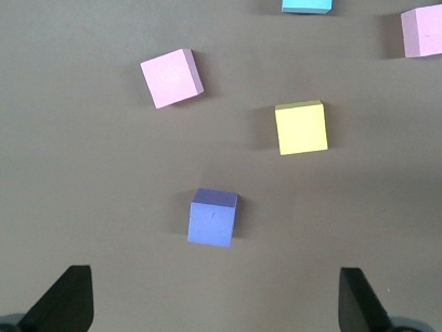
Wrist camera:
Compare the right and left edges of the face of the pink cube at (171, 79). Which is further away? the left edge
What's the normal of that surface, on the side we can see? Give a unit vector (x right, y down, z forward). x=-0.11, y=0.26, z=-0.96
